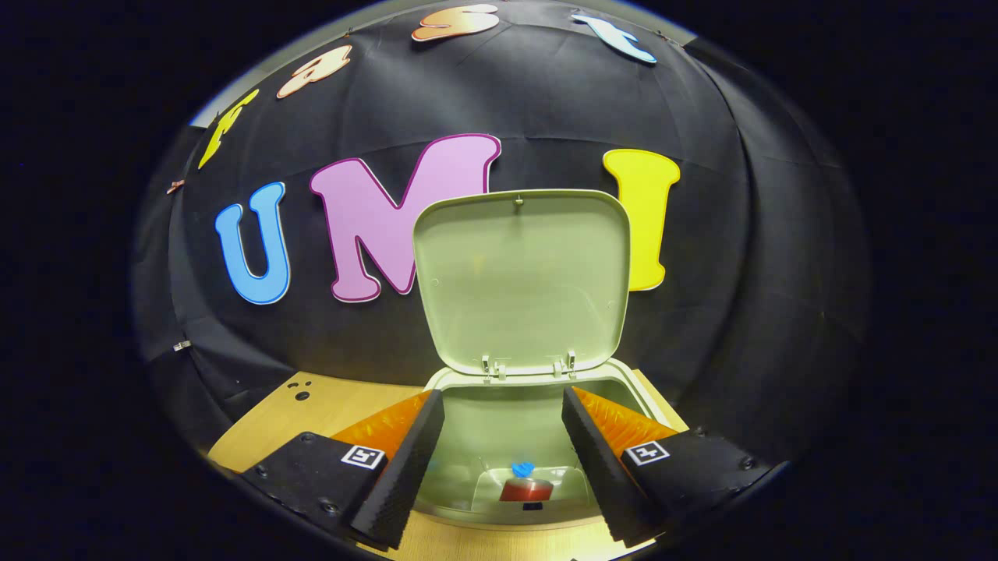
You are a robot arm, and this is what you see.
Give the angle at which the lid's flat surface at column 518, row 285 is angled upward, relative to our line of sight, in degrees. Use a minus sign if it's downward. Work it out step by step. Normal (right, down, forward): x=-0.07, y=0.26, z=-0.96
Result: -16
